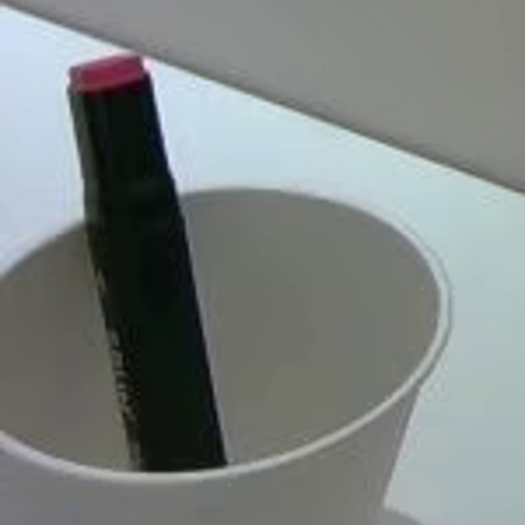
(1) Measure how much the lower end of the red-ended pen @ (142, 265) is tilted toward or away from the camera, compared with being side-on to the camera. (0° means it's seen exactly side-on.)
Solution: 15° away from the camera
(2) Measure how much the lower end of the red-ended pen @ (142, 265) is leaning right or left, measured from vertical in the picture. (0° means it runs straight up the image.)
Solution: 11° right
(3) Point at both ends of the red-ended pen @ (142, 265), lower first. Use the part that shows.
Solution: (185, 478) and (100, 59)
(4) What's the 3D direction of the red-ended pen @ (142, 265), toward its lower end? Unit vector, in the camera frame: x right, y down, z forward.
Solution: (0.24, 0.93, 0.27)
